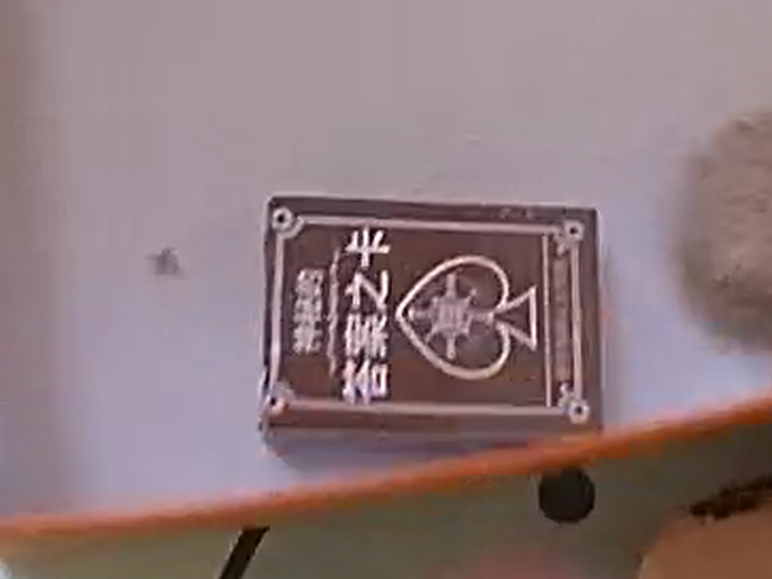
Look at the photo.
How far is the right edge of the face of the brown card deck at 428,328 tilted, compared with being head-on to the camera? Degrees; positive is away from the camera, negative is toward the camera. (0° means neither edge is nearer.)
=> -2
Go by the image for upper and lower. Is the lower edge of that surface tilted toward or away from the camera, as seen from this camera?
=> toward
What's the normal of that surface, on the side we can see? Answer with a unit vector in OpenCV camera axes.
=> x=-0.06, y=-0.27, z=-0.96
